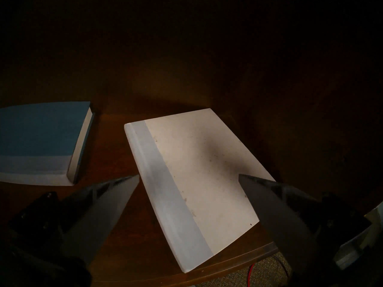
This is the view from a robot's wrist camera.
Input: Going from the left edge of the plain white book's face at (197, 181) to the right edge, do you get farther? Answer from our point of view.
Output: yes
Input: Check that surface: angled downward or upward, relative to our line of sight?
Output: up
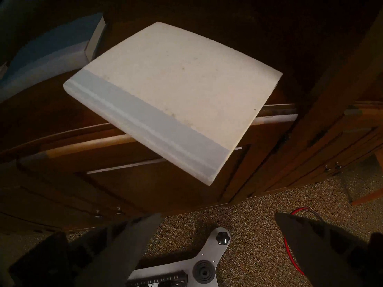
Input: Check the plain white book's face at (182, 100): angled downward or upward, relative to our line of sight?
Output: up
